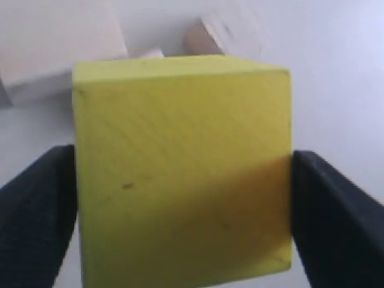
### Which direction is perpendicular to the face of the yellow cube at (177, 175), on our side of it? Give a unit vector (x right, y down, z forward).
x=0.28, y=0.24, z=-0.93

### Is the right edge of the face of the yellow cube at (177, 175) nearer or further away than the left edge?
further away

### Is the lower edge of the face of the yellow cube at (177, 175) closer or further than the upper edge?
further

